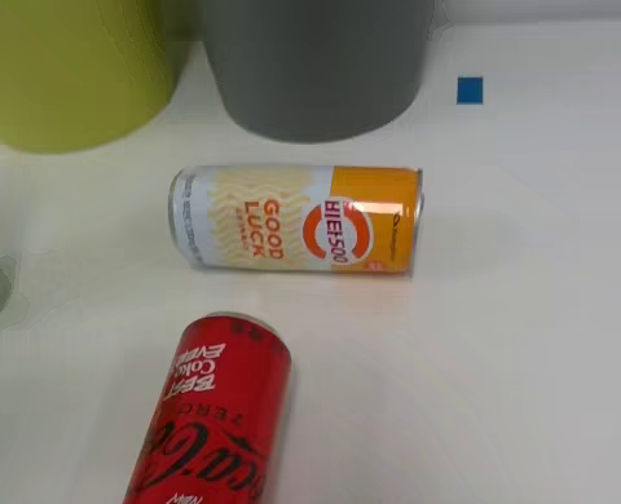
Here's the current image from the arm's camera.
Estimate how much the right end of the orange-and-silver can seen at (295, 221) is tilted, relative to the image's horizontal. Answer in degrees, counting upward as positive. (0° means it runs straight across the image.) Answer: -2
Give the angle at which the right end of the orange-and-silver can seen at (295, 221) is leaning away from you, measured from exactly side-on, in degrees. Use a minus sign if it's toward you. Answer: -13
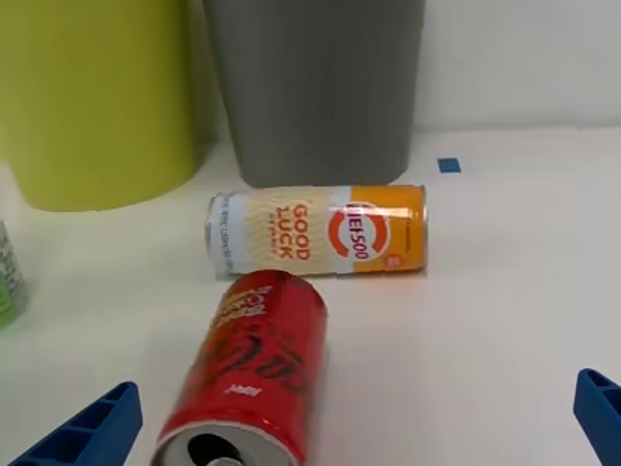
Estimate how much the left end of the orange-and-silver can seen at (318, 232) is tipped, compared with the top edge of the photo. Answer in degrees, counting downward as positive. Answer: -1
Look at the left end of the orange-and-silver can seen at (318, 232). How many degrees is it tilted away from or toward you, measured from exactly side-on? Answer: away from me by 7°
